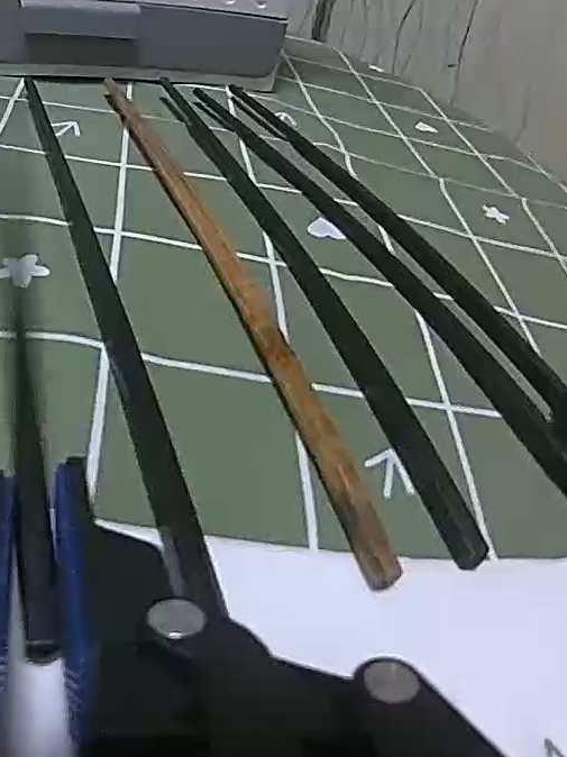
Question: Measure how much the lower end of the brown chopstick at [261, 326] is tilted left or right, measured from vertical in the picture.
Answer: right by 29°

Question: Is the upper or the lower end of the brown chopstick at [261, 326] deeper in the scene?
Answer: the upper end

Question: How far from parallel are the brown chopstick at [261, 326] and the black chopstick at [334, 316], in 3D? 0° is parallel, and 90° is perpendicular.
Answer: 0°

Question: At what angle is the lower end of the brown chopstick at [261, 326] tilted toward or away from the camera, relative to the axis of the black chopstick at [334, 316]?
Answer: 0°

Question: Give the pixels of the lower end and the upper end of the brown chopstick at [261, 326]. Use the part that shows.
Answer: [392, 584] and [109, 79]

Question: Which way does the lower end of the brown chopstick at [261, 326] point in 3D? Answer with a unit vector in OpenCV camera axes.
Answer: x=0.39, y=0.71, z=-0.58

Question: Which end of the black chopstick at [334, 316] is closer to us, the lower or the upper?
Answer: the lower end

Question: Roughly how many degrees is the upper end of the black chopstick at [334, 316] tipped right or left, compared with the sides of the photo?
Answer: left by 33°

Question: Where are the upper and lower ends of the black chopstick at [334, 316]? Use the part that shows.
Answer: [164, 83] and [477, 565]

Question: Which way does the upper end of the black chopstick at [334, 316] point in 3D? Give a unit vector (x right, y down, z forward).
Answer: x=-0.39, y=-0.72, z=0.57

